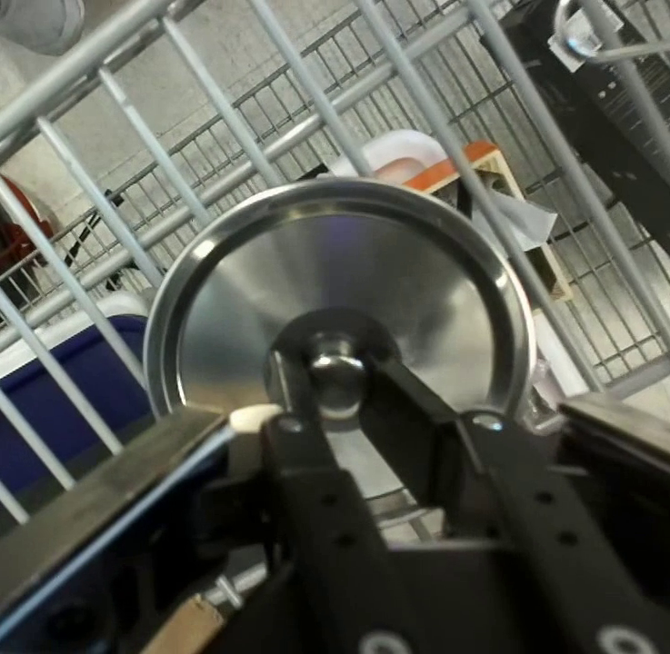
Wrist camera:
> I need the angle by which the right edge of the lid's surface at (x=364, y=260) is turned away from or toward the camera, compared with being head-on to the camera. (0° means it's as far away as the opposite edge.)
away by 6°
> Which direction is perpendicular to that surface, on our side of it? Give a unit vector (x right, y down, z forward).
[0.07, 0.19, -0.98]
